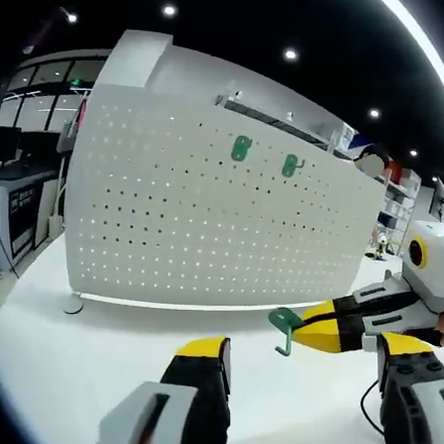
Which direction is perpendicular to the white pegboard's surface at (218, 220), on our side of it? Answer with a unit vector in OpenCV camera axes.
x=0.22, y=0.27, z=-0.94
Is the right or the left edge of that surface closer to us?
Left
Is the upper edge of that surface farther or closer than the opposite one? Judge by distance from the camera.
Closer
